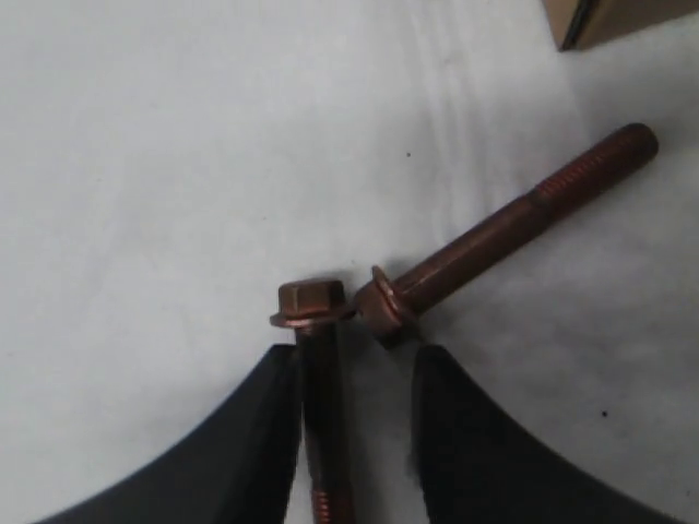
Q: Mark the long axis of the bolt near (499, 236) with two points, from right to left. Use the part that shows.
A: (653, 133) and (367, 324)
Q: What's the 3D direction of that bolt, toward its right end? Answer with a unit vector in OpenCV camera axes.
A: x=0.83, y=-0.56, z=-0.06
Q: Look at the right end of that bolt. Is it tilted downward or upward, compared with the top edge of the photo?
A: Upward.
